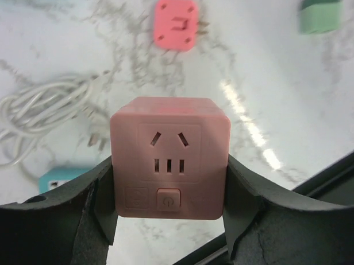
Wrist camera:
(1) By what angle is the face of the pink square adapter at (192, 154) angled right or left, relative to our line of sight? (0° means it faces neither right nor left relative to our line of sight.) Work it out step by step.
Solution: Normal (right, down, forward): x=0.00, y=0.23, z=-0.97
Result: 4° right
